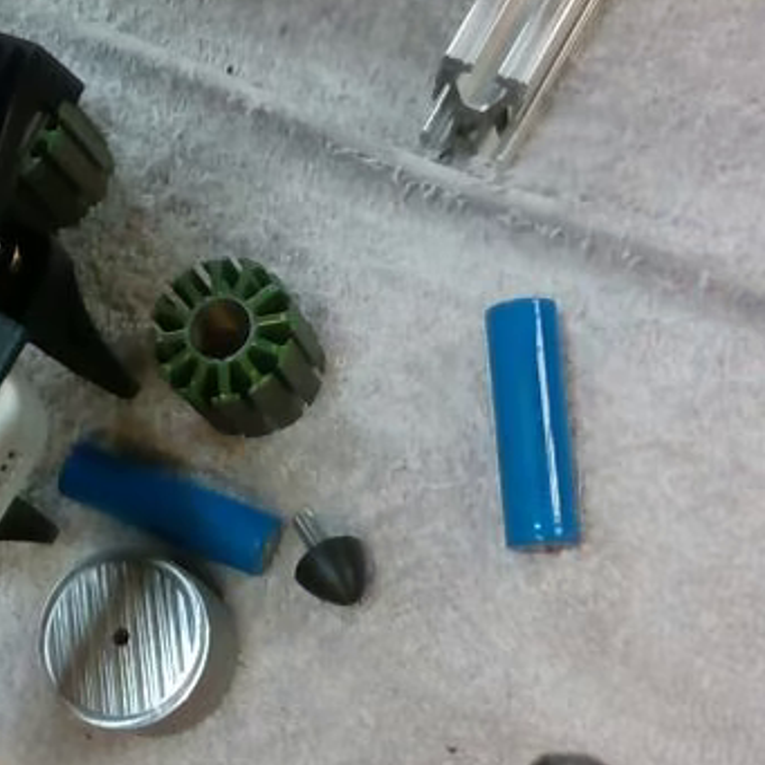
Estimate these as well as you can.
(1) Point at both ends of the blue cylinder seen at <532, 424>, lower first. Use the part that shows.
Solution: <546, 549> and <518, 299>
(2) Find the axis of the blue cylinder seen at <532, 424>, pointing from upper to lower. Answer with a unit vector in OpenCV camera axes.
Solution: (0.09, 0.96, -0.27)
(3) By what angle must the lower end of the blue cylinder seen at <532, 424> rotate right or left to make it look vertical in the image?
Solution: turn it 6 deg left
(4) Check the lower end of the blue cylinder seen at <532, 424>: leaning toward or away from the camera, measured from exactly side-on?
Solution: toward
